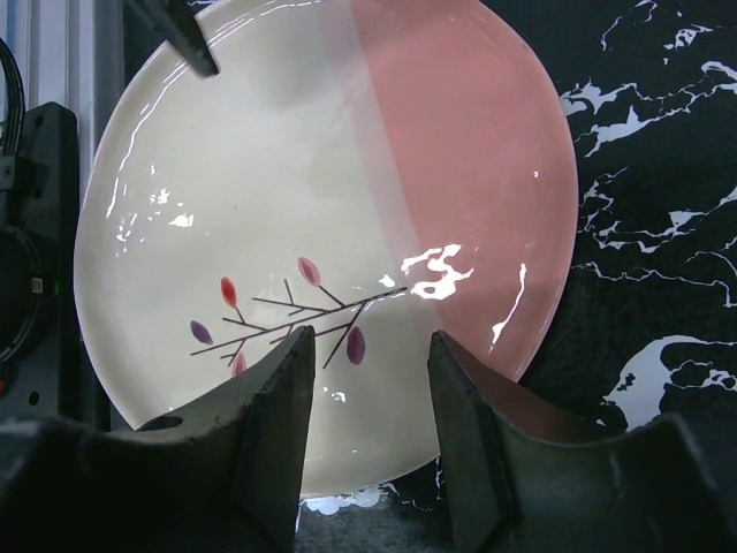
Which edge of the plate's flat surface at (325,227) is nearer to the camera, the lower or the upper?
lower

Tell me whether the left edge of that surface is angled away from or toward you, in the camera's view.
away

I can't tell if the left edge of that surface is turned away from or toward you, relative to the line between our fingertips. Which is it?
away

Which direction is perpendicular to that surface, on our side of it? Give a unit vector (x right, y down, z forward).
[-0.31, -0.17, -0.94]

